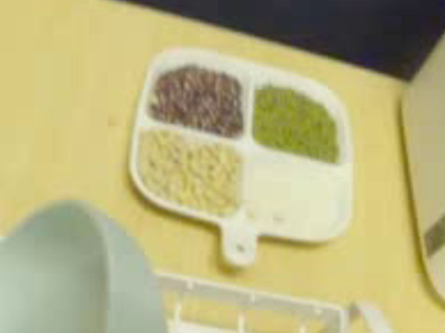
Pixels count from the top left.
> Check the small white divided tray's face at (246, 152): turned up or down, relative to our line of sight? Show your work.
Normal (right, down, forward): x=0.34, y=-0.61, z=-0.72
Result: up
